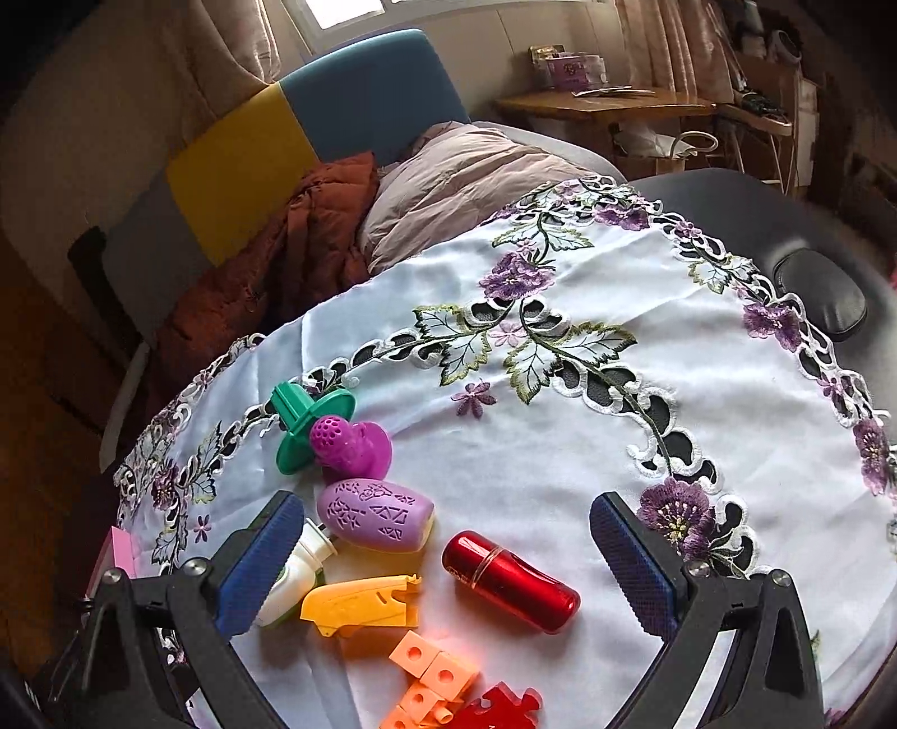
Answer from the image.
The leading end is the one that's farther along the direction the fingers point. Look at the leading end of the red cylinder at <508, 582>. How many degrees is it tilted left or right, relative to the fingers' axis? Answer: Left by 51 degrees.
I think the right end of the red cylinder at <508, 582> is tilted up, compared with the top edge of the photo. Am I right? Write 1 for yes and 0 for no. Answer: 0
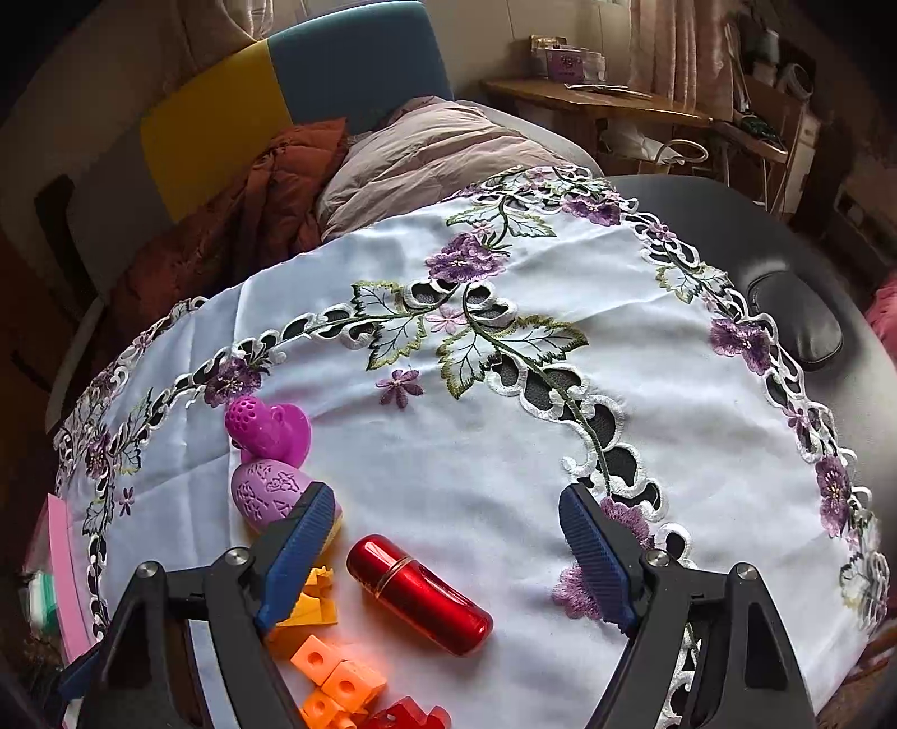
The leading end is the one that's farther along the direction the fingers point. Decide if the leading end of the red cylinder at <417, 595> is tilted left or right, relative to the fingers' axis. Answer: Left.
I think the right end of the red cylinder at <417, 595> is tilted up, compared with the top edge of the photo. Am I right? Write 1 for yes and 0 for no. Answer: 0
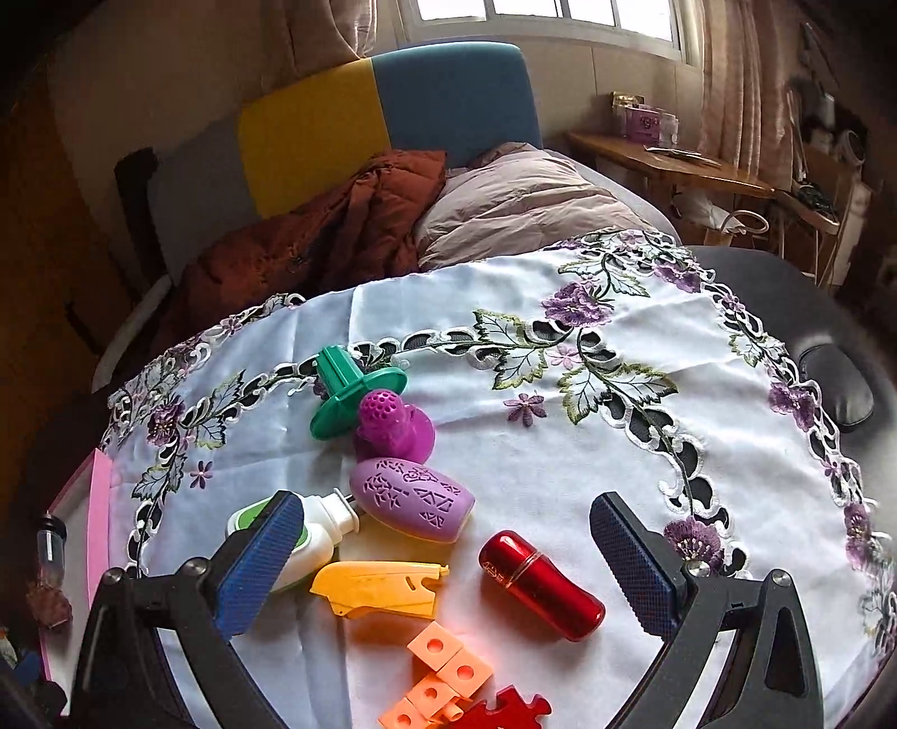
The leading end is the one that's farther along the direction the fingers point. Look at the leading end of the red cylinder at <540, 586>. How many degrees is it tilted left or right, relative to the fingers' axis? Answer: Left by 45 degrees.
